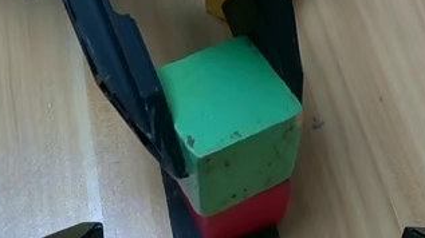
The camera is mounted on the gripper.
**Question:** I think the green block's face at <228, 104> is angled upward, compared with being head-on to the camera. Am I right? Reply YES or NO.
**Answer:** YES

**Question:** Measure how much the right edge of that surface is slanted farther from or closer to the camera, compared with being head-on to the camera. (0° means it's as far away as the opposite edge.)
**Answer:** 0 degrees

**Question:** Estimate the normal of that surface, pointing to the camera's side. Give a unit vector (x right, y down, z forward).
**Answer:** (-0.02, -0.67, -0.74)

